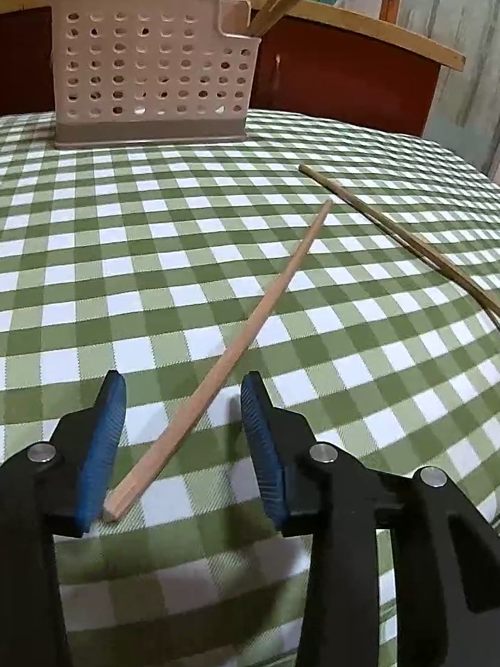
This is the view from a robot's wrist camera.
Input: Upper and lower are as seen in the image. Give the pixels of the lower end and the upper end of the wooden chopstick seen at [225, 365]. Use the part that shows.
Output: [107, 520] and [331, 200]
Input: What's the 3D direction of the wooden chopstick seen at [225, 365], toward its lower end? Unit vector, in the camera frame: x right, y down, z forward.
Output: (-0.41, 0.62, -0.67)
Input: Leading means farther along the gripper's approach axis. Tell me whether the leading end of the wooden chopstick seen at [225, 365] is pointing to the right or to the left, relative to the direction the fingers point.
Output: right
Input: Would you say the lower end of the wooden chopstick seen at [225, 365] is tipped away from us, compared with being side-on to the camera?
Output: nope
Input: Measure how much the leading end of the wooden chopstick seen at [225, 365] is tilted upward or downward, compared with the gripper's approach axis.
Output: up by 25°
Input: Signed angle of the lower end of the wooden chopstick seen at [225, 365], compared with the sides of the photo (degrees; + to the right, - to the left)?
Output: -35
